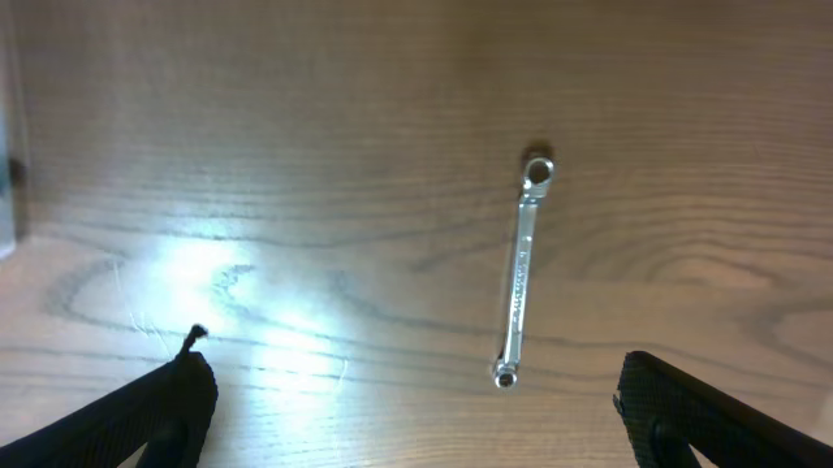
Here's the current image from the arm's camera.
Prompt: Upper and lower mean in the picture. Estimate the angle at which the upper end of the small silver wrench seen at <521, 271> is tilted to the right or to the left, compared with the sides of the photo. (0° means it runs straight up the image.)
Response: to the right by 7°

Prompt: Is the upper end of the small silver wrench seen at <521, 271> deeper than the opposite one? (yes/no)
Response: no

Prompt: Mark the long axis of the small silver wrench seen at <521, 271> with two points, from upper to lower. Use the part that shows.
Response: <534, 156> and <507, 389>

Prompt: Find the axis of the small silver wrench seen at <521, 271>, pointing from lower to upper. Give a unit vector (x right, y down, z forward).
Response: (0.04, -0.96, -0.27)

